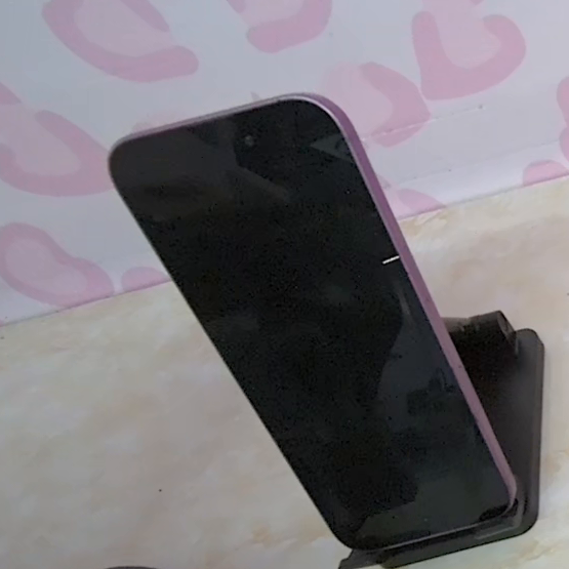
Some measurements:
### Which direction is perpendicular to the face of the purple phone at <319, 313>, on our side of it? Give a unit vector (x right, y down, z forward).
(-0.42, 0.33, -0.84)

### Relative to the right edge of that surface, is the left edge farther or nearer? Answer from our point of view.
Farther.

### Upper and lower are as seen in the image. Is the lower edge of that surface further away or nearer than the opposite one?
Further away.

